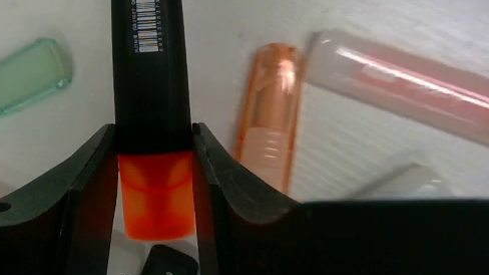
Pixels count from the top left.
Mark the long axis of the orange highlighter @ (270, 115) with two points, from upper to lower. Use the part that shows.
(280, 43) and (260, 188)
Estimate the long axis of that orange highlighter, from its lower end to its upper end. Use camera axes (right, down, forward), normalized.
(0.15, -0.99, -0.05)
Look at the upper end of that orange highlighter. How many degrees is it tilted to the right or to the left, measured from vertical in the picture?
8 degrees right
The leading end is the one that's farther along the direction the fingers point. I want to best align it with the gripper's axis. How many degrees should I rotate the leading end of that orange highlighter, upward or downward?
turn it 36 degrees down
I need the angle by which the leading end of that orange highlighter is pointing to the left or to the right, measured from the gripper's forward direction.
12 degrees right
